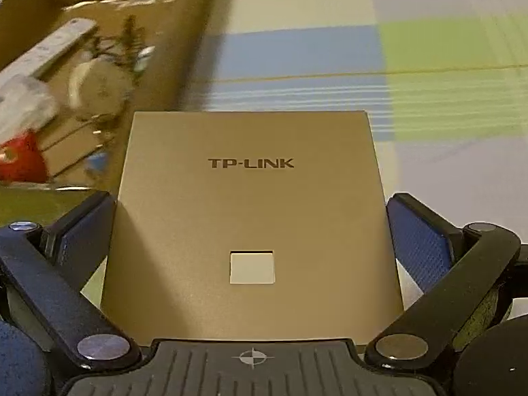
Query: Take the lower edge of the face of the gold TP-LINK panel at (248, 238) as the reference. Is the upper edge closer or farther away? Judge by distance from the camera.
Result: farther away
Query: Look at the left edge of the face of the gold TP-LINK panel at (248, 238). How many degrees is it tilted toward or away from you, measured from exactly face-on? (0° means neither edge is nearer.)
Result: 0 deg
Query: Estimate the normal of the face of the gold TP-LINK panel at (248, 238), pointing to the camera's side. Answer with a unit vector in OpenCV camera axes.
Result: [0.03, -0.53, -0.85]
